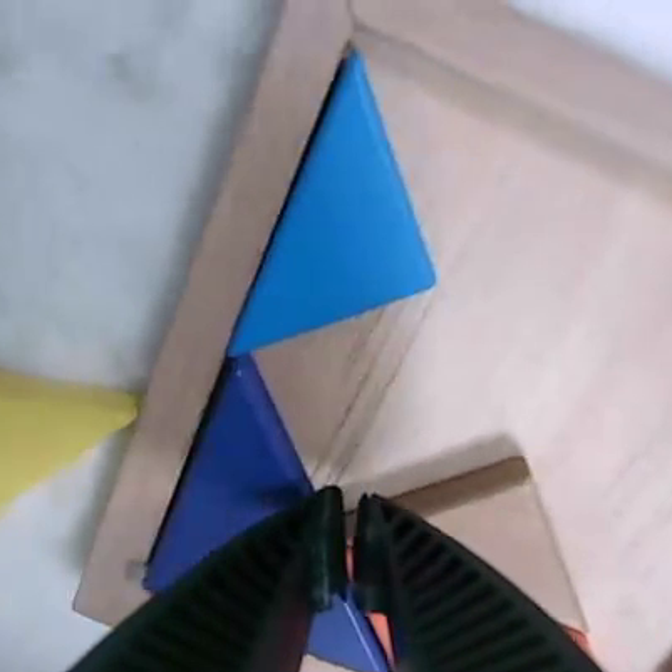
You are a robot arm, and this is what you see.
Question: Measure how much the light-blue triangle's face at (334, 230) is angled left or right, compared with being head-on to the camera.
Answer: 4° left

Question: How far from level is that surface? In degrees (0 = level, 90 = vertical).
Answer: 0°

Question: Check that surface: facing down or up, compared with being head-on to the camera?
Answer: Down

